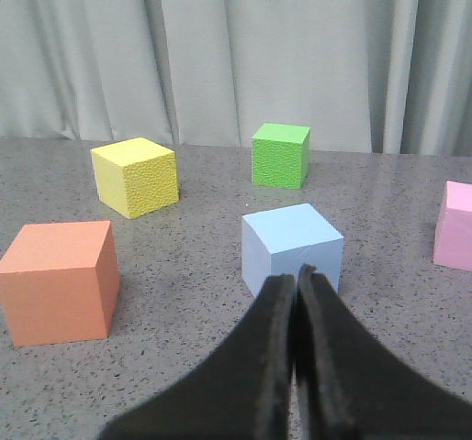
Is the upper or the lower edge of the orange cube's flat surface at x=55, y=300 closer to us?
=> upper
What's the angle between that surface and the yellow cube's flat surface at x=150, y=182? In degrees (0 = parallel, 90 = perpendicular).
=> 36 degrees
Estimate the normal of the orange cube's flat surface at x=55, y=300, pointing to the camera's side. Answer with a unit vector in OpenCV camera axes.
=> x=0.09, y=0.51, z=-0.86
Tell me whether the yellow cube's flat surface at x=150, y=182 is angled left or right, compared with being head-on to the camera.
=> right
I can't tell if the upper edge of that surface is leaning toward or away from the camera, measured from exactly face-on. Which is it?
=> toward
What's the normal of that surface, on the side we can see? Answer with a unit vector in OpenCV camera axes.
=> x=0.66, y=0.37, z=-0.65
